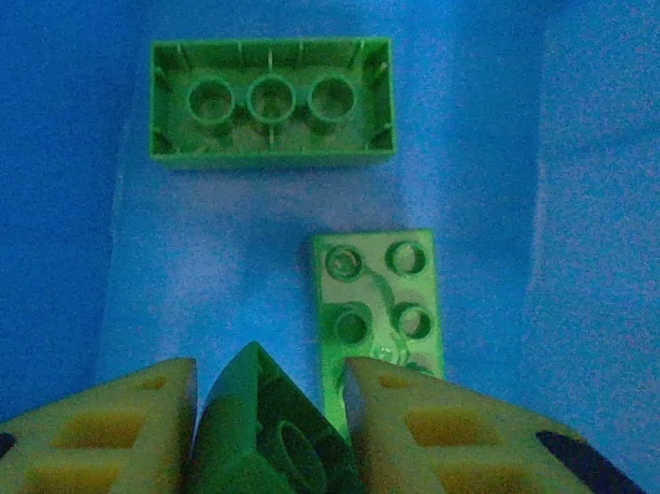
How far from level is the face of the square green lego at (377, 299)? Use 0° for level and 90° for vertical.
6 deg
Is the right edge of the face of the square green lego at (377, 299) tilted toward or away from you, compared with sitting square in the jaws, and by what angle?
4 deg away
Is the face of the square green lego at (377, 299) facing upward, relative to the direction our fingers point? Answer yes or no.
yes
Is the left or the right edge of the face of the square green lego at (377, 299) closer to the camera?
left
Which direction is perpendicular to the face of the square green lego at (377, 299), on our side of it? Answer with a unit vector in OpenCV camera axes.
x=0.19, y=-0.07, z=-0.98
